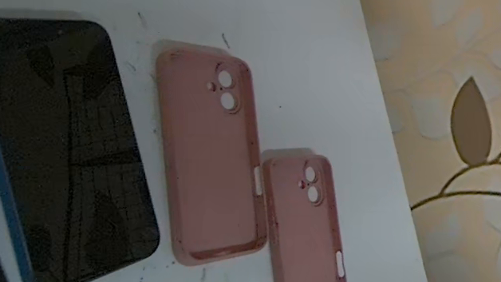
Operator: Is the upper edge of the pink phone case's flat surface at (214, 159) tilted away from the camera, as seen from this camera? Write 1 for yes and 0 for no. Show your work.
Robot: Normal (right, down, forward): [0.70, -0.24, -0.67]
Result: 1
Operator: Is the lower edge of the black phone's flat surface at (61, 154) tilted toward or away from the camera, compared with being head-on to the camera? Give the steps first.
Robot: Normal (right, down, forward): [0.71, -0.23, -0.67]
Result: Toward the camera.
